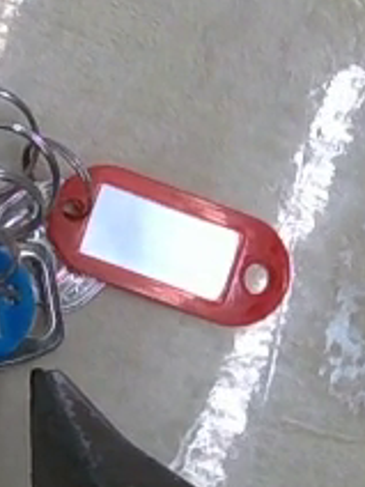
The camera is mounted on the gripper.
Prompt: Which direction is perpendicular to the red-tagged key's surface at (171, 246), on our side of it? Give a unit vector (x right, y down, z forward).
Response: [0.31, -0.04, -0.95]

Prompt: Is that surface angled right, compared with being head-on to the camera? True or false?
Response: true

